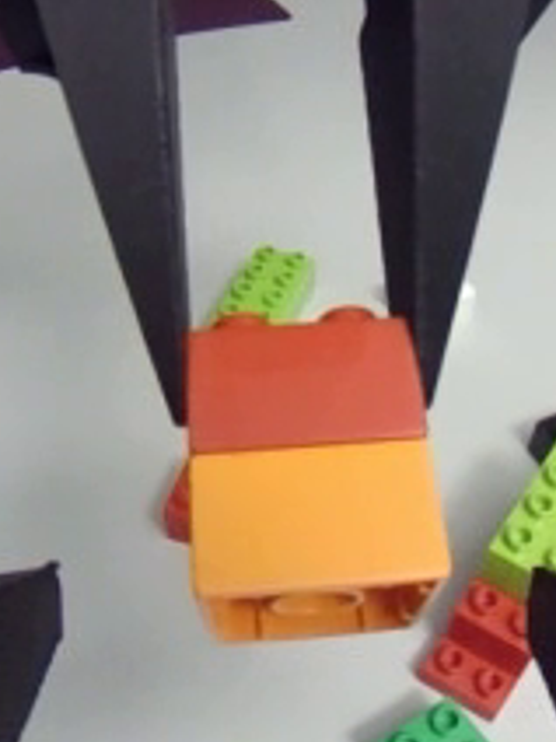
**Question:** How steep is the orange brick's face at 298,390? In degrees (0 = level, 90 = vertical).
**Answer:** 14 degrees

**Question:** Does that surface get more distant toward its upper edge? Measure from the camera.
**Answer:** Yep

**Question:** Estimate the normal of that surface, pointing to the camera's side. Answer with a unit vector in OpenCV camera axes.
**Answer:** [-0.01, -0.52, -0.86]

